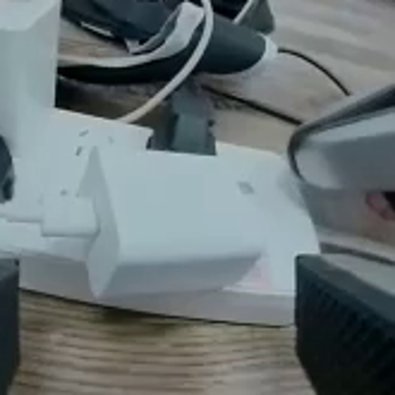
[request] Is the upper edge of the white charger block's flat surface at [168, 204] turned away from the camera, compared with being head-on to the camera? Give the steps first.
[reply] Normal (right, down, forward): [0.40, -0.58, -0.71]
Result: Yep
